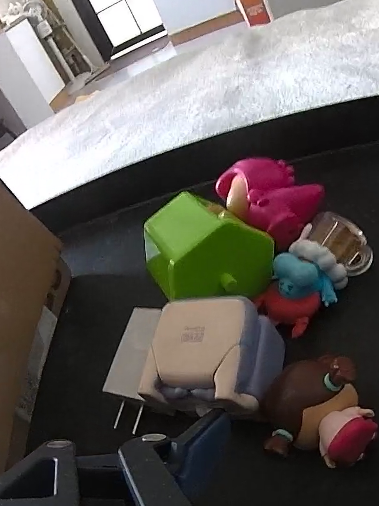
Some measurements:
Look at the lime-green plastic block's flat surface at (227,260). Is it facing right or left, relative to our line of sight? right
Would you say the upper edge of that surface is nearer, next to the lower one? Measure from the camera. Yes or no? yes
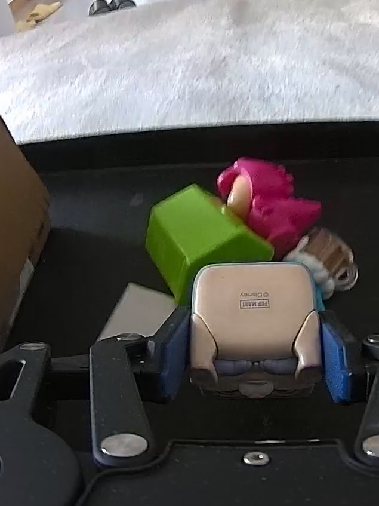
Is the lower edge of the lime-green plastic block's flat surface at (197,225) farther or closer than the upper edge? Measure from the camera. closer
